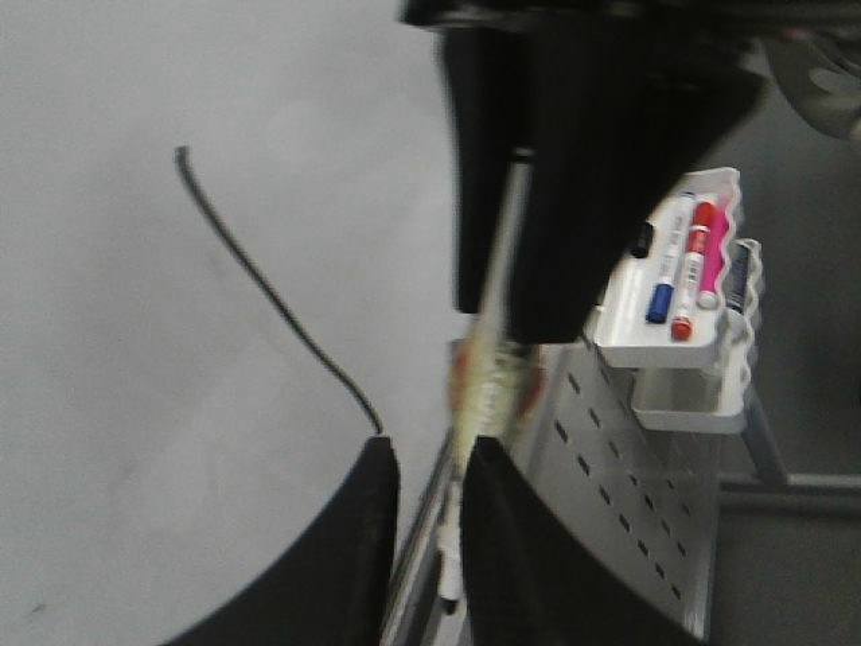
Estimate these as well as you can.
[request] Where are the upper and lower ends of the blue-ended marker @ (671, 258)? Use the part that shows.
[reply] (688, 191) and (655, 323)
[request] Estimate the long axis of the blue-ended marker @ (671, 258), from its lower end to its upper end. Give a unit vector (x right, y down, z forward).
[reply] [0.38, -0.74, 0.55]
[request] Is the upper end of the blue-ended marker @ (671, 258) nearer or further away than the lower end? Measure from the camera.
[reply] Further away
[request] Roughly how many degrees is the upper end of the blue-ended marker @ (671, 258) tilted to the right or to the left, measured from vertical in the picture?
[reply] 14 deg right
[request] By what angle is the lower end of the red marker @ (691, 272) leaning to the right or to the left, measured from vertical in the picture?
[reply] 11 deg left
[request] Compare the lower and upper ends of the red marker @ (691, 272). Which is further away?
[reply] Upper
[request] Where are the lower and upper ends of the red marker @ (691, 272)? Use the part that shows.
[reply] (677, 340) and (705, 202)
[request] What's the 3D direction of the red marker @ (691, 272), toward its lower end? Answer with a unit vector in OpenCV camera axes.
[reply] [-0.36, 0.75, -0.55]
